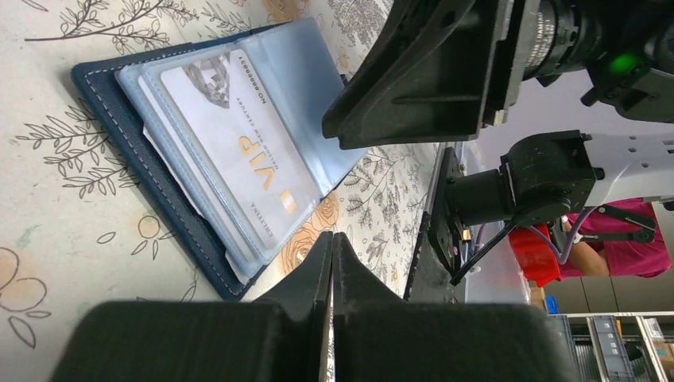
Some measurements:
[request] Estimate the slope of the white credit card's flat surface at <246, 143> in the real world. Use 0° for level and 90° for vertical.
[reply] 2 degrees
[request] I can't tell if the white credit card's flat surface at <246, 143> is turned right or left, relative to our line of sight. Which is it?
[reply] right
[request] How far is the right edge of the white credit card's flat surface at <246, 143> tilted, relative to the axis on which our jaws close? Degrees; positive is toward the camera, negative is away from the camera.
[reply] -54
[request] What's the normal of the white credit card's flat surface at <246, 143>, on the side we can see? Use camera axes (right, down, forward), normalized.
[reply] (0.81, -0.21, -0.55)
